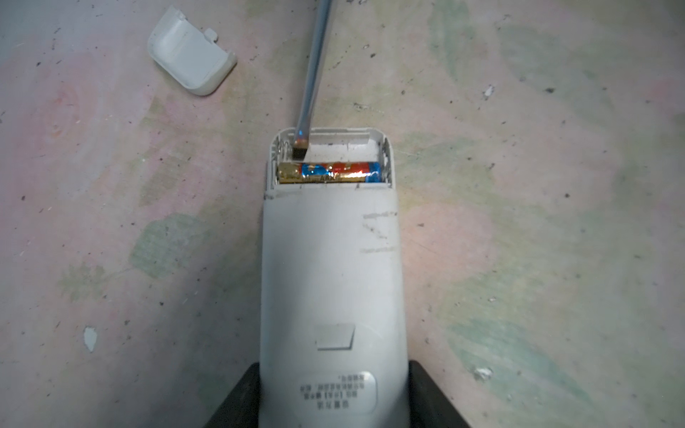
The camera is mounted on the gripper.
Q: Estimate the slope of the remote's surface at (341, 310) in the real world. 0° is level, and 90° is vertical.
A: 11 deg
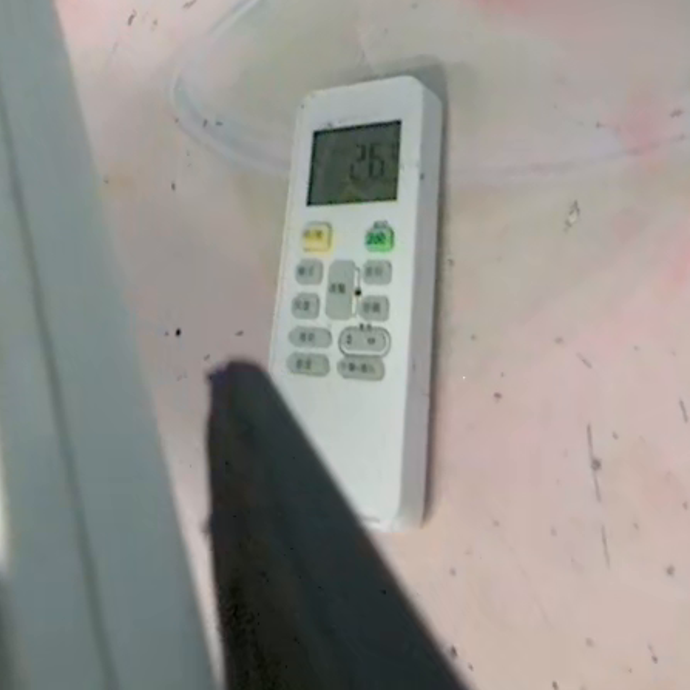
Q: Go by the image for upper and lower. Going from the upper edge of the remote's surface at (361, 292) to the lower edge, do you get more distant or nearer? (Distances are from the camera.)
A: Nearer
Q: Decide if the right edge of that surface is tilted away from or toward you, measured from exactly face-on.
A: Toward me
